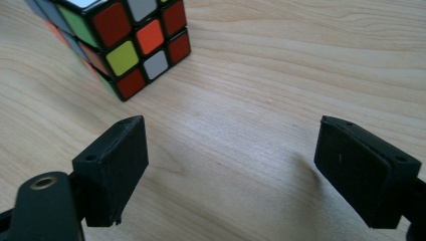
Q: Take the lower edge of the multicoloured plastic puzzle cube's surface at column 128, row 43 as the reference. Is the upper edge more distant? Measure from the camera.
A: no
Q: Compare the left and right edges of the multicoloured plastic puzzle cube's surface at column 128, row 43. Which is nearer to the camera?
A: left
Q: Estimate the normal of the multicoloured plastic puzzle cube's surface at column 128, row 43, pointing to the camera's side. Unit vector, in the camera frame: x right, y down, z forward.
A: x=0.77, y=0.55, z=-0.33
